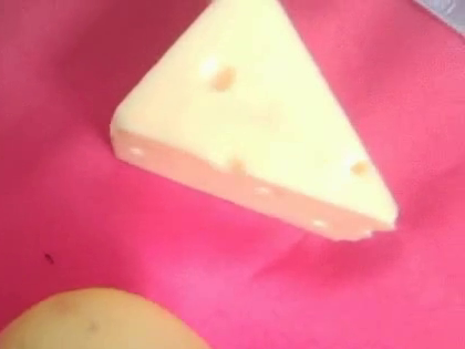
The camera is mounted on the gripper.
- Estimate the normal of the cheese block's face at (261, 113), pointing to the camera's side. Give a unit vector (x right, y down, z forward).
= [0.15, -0.12, -0.98]
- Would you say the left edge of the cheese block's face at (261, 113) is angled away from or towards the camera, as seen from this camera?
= Towards the camera
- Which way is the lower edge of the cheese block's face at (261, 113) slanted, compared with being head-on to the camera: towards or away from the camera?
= Towards the camera
